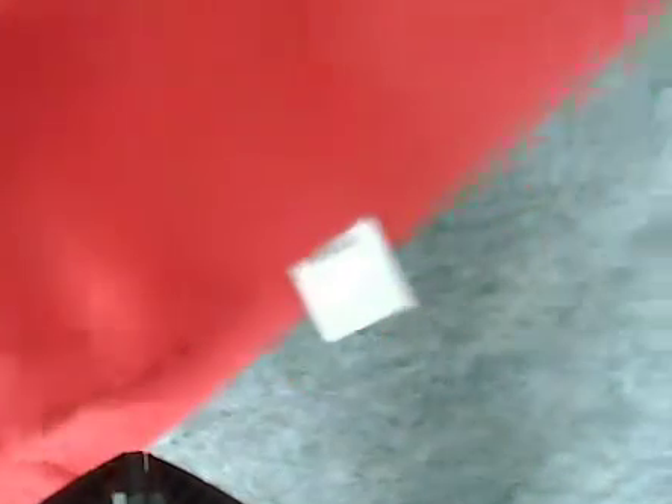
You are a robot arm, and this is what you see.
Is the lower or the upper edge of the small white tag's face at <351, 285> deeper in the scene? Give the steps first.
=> Normal (right, down, forward): x=0.34, y=0.46, z=-0.82
Result: the lower edge
